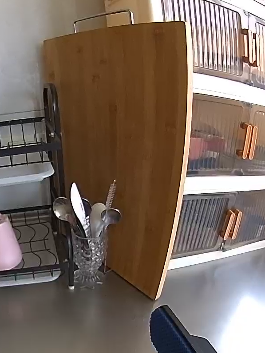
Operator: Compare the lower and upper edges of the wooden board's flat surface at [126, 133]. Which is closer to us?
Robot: the upper edge
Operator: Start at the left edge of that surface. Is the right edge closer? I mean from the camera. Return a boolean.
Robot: true
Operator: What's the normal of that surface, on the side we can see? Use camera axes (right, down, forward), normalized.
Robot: x=-0.65, y=0.23, z=-0.73
